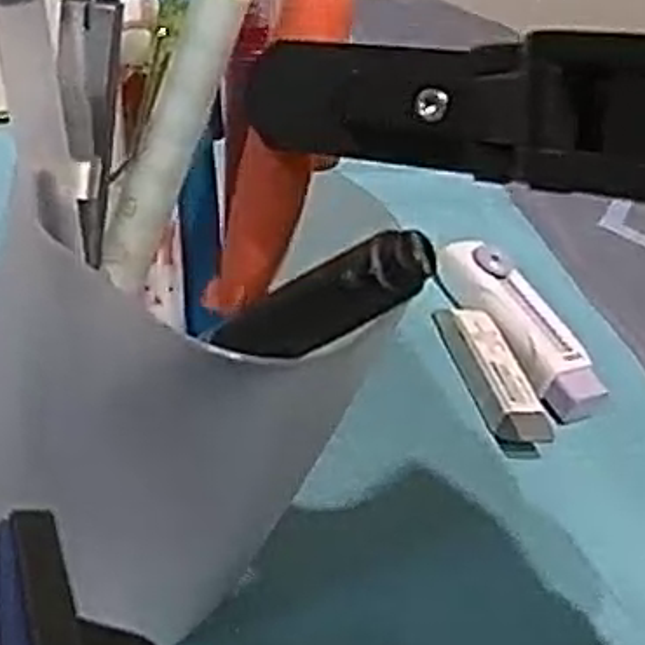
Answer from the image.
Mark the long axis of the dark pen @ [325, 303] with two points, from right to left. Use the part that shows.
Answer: [433, 248] and [217, 357]
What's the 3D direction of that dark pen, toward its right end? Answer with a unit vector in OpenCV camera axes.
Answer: (0.71, -0.33, -0.62)
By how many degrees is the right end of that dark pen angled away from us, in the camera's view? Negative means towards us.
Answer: -39
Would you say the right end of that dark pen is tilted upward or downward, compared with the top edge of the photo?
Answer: Up
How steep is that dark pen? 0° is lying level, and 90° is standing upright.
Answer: 60°
